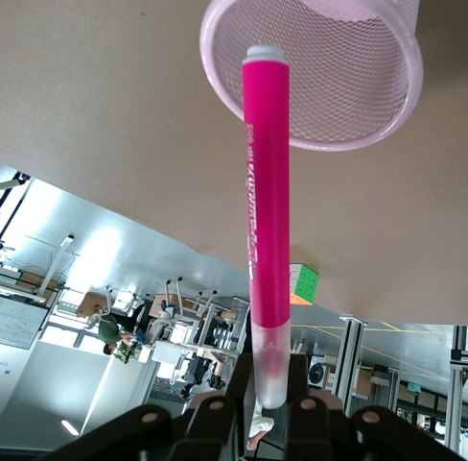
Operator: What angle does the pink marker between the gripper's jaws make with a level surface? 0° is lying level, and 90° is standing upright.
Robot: 44 degrees.
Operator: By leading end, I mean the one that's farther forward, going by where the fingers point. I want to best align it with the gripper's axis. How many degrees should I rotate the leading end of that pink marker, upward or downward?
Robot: Turn it 73 degrees upward.
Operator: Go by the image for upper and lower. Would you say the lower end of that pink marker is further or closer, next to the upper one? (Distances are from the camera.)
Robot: Further.
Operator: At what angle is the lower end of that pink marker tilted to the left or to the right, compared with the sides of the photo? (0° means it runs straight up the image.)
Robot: 1 degree to the right.
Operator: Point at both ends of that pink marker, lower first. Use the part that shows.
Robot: (271, 409) and (265, 45)
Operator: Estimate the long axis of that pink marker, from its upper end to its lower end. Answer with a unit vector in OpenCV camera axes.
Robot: [0.05, 0.93, 0.36]
